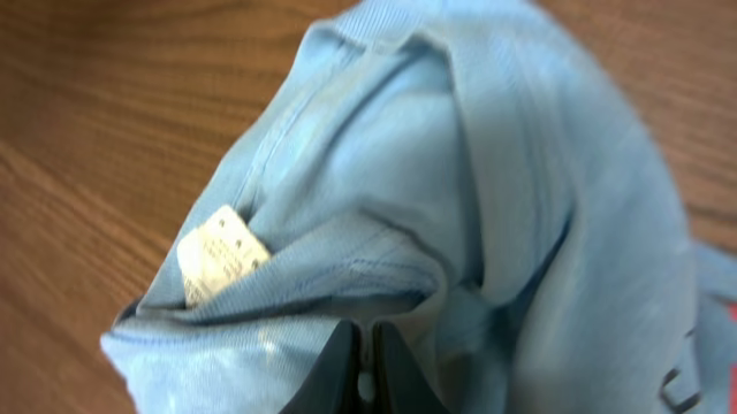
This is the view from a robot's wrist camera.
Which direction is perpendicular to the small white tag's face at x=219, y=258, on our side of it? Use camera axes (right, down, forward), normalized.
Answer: [-0.12, -0.17, -0.98]
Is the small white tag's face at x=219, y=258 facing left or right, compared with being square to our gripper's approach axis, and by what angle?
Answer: Left by 9°.
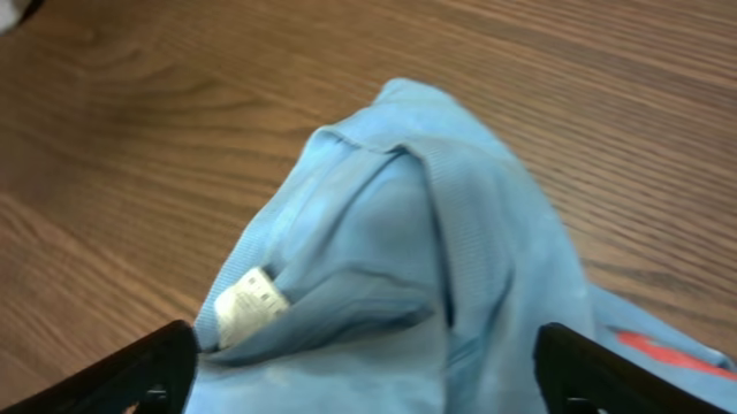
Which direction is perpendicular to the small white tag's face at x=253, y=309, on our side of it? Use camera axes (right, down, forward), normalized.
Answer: [0.04, -0.12, -0.99]
